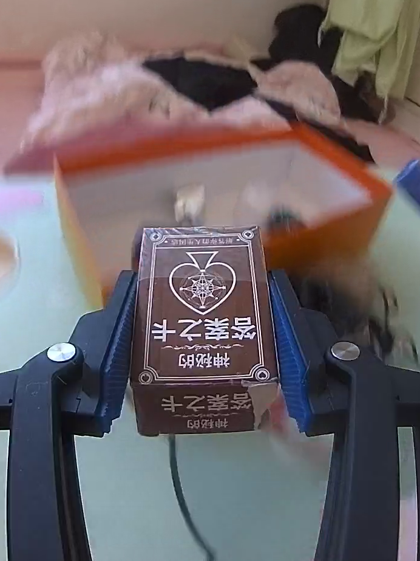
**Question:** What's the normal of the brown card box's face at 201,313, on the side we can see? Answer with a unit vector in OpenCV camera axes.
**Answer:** [0.01, -0.57, -0.82]

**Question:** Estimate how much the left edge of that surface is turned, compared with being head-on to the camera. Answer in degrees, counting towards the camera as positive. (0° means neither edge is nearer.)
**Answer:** 0

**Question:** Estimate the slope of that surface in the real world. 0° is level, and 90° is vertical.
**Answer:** 11°

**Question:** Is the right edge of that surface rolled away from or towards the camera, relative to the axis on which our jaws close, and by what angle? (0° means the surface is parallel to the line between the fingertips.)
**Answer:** towards by 1°

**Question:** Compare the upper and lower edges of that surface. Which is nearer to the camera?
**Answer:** lower

